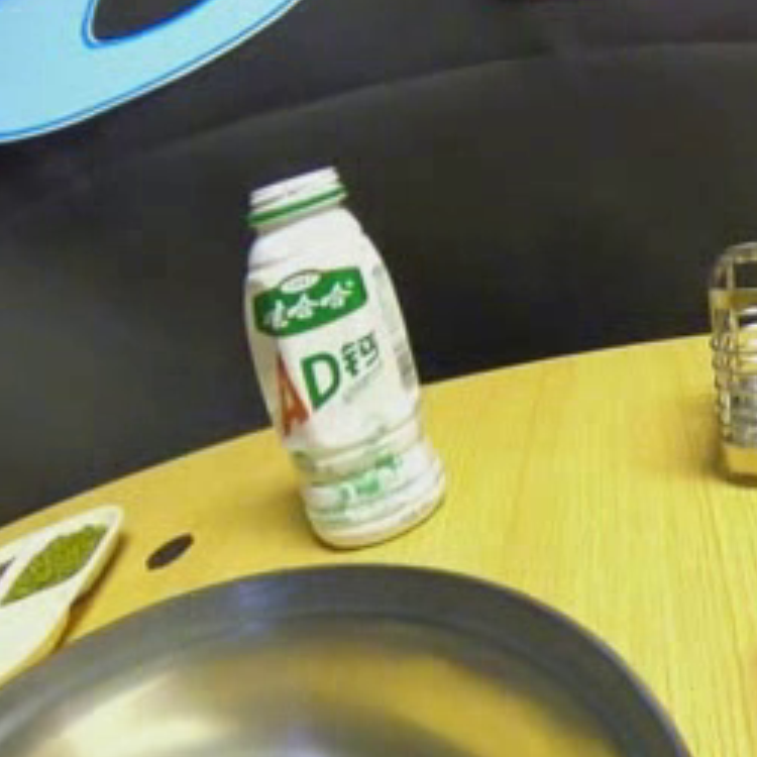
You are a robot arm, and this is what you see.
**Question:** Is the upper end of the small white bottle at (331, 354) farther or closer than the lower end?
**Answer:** closer

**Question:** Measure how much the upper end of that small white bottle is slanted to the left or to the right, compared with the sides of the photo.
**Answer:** 16 deg left

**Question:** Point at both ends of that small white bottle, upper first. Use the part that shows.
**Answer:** (290, 177) and (392, 535)

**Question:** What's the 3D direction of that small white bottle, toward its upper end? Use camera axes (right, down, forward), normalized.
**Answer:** x=-0.30, y=-0.93, z=-0.21

